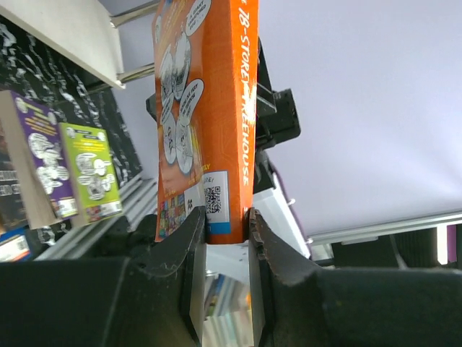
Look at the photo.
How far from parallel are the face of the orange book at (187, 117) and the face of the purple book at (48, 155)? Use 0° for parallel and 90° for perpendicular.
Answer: 28°.
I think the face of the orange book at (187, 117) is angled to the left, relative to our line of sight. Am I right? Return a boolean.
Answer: True
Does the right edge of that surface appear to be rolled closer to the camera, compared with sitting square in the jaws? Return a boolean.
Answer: True
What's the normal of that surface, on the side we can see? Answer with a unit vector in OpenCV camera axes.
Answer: (-0.82, 0.01, -0.57)
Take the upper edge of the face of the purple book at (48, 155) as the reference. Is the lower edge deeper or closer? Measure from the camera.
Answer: Closer.
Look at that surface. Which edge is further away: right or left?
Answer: Right.
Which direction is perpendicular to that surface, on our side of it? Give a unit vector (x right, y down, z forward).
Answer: (0.96, -0.24, 0.17)
